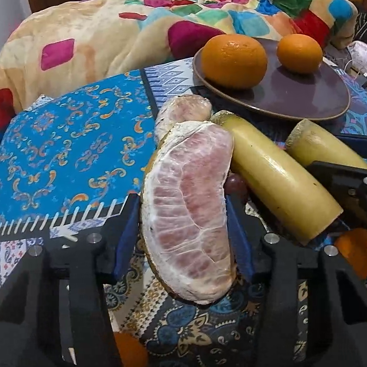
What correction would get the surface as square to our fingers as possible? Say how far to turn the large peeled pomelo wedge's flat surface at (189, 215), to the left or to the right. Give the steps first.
Normal (right, down, forward): [0.05, -0.31, -0.95]
Fingers: [-0.01, -0.43, 0.90]
Result: turn it left by 3°
